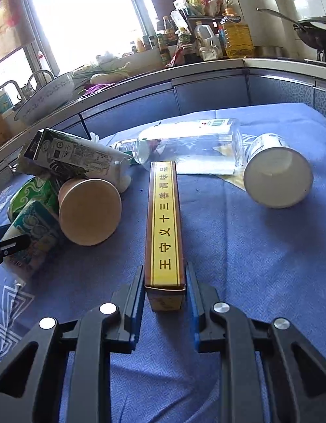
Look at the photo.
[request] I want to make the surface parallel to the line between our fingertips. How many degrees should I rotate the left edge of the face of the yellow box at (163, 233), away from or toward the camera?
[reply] Turn it 3 degrees toward the camera
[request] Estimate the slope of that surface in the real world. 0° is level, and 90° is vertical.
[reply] 14 degrees
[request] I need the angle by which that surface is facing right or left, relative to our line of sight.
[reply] 4 degrees left
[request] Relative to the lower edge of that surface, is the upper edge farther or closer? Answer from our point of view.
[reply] Farther
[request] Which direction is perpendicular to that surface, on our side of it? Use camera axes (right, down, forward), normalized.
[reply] x=-0.06, y=-0.70, z=-0.71
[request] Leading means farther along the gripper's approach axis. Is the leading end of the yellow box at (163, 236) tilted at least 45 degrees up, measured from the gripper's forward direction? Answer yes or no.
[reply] No
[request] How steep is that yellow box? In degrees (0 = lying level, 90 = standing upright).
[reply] 1 degree
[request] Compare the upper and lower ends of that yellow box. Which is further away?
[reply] Upper
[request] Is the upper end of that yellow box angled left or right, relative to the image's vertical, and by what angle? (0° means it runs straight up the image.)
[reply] 0 degrees
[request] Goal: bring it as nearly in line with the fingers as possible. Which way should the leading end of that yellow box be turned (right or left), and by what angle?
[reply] 0 degrees
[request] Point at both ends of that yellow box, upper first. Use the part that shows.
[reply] (163, 161) and (163, 311)
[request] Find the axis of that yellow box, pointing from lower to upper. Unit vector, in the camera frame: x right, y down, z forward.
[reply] x=0.00, y=-0.72, z=0.69
